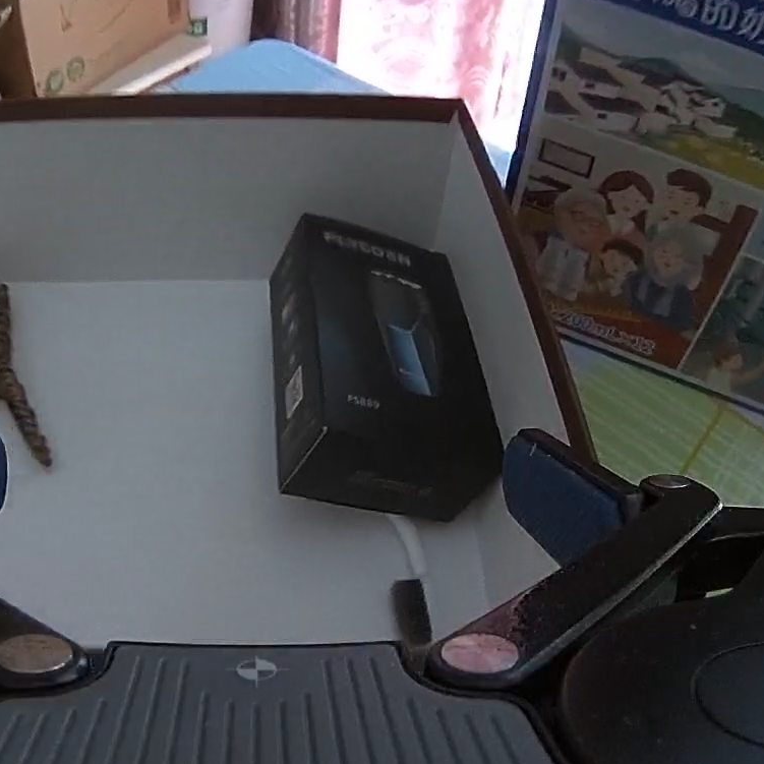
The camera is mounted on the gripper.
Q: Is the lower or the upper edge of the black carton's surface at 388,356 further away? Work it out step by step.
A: Normal (right, down, forward): (0.44, -0.62, -0.65)
Result: Upper
